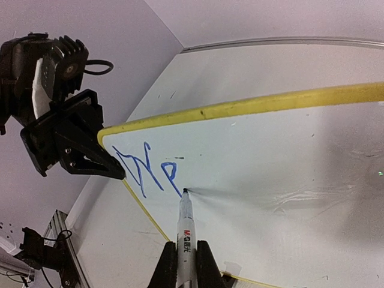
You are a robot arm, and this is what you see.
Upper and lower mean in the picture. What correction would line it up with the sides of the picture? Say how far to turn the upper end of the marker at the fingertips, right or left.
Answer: turn it 1° right
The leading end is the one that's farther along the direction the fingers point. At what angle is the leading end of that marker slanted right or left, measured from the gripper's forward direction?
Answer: 1° left
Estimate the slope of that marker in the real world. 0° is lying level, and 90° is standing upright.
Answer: 27°
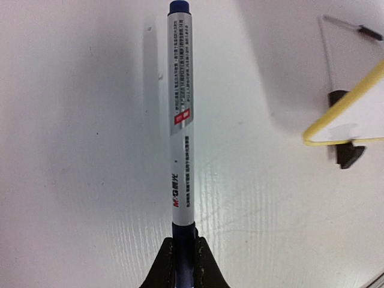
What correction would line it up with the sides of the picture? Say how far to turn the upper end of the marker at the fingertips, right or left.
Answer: turn it 2° right
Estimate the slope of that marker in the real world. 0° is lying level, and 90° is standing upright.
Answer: 5°
